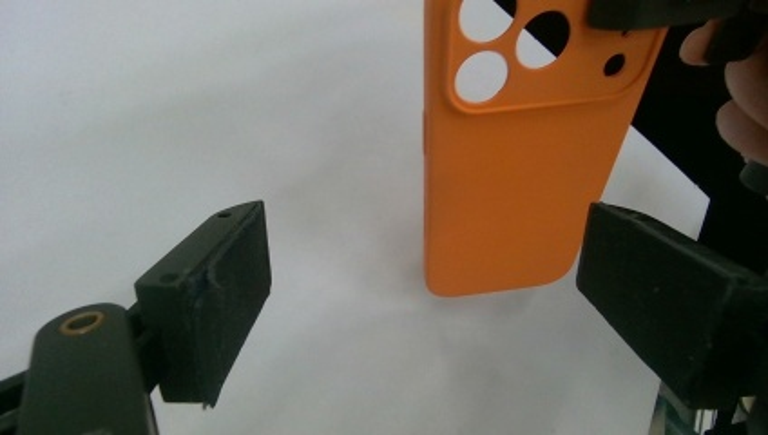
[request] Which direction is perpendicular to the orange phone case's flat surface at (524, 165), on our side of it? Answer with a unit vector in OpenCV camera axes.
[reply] [0.12, 0.67, -0.73]
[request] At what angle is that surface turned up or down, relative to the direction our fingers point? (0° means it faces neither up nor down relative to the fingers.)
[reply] down by 25°
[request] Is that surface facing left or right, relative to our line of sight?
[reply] right
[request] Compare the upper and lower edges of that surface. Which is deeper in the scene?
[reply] lower
